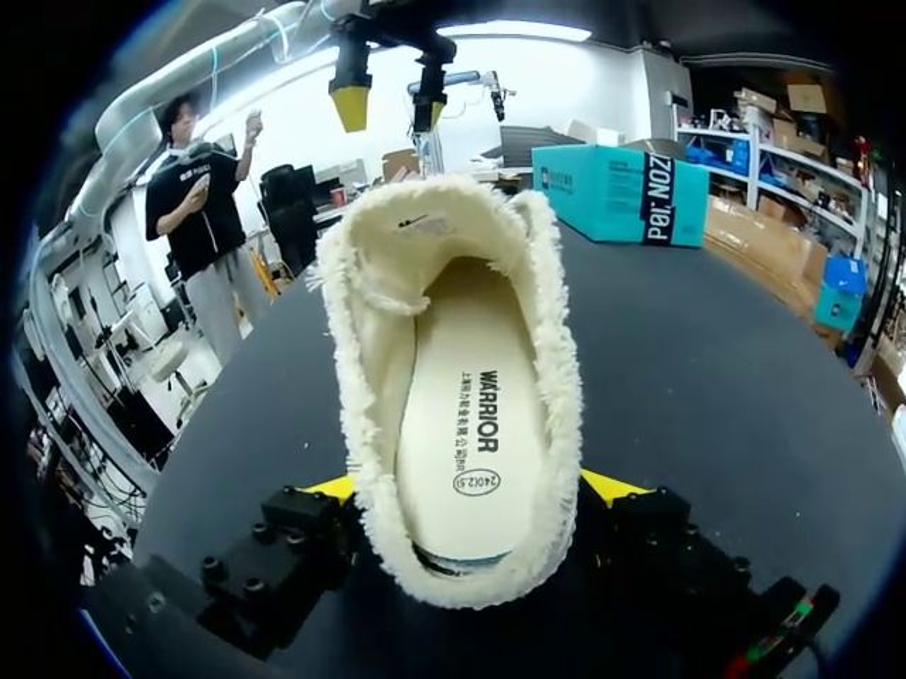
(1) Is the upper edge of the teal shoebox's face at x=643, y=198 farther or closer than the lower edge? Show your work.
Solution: Normal (right, down, forward): x=0.01, y=0.58, z=-0.82
Result: Closer
